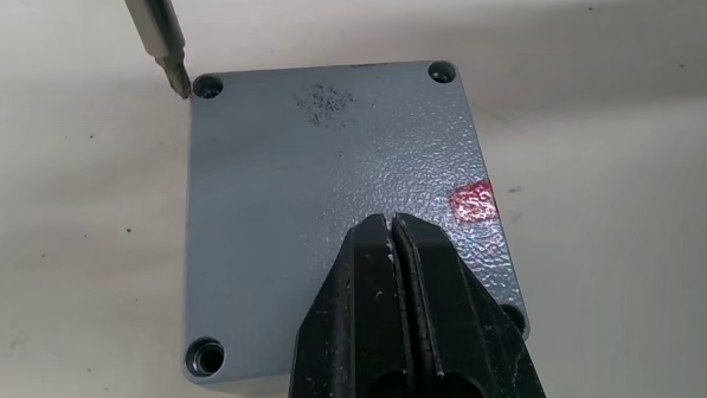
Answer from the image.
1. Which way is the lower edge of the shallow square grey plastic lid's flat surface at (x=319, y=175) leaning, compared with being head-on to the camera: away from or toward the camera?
Toward.
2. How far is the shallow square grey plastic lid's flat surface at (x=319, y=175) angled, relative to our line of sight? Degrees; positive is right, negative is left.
0
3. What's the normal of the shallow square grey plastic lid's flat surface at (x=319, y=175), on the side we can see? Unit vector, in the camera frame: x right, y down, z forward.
(0.07, -0.43, -0.90)
